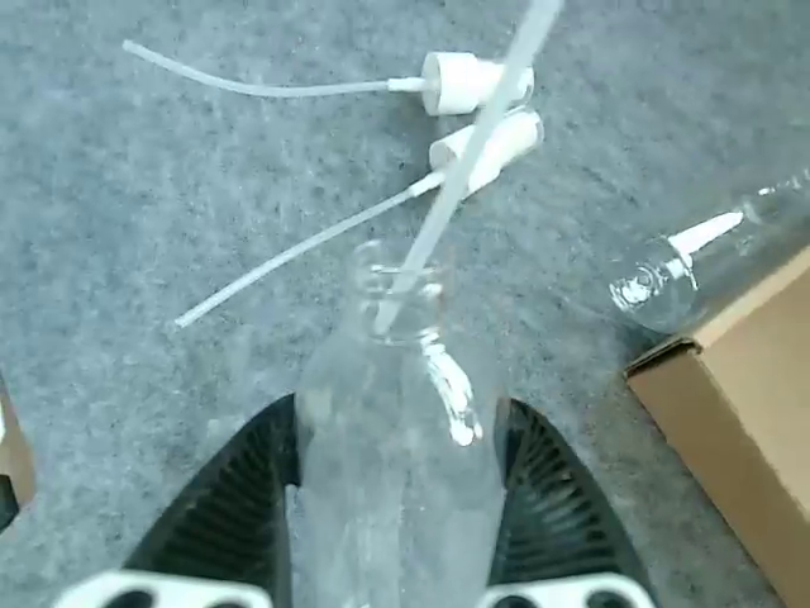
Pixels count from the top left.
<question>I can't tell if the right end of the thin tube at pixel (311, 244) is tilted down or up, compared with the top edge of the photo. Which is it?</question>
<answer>up</answer>
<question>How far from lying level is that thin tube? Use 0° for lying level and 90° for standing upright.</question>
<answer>0 deg</answer>
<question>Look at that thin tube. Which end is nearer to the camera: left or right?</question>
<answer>the left end</answer>
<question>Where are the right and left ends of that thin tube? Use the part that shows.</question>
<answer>(441, 174) and (173, 319)</answer>
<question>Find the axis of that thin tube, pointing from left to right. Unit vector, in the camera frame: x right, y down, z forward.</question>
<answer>x=0.81, y=-0.50, z=0.31</answer>
